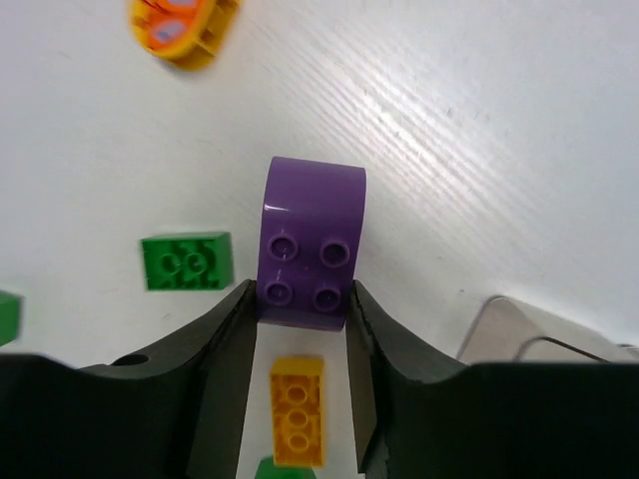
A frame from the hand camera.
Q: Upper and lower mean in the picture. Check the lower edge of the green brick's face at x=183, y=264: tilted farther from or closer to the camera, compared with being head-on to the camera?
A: farther from the camera
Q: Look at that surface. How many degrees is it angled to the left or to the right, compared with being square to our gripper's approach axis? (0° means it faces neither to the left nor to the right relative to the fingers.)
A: 4° to the left
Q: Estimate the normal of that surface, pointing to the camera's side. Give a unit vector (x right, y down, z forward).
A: [-0.06, 0.19, -0.98]
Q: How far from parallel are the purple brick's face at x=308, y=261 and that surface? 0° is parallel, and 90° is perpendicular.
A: 7°
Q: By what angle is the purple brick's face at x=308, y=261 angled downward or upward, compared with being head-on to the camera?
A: 21° downward
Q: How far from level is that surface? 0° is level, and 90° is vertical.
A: 9°
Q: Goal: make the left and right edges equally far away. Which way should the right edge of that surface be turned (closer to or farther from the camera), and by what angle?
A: turn it 3° farther from the camera
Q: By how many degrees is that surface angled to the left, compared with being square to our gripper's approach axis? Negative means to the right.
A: 1
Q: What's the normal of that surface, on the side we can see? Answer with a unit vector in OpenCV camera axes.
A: [-0.01, 0.30, -0.95]
